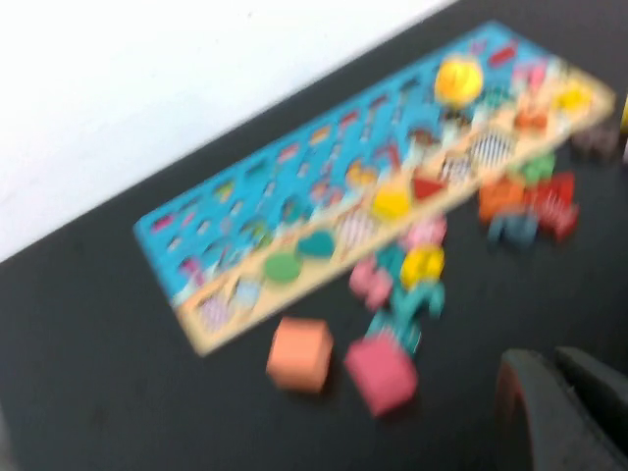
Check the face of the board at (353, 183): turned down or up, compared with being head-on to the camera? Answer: up
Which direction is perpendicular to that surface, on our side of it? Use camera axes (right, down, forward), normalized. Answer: [-0.22, -0.62, -0.76]
